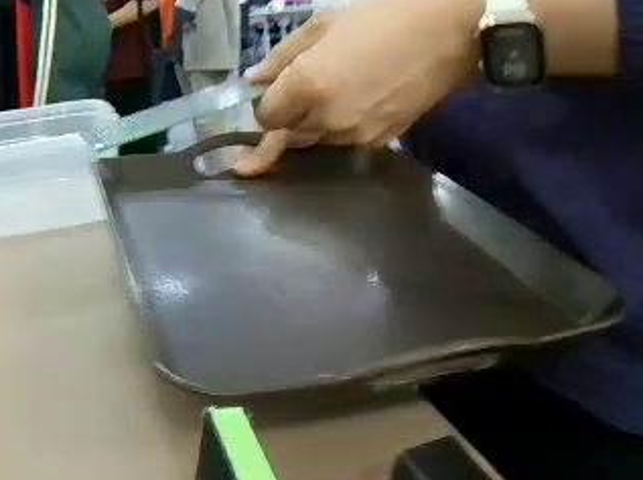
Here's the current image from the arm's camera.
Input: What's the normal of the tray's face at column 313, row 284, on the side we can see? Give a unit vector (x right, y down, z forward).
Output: [-0.01, -0.91, -0.41]
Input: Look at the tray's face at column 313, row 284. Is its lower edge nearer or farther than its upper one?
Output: nearer
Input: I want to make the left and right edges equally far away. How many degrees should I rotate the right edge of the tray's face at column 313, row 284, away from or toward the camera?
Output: 0 deg
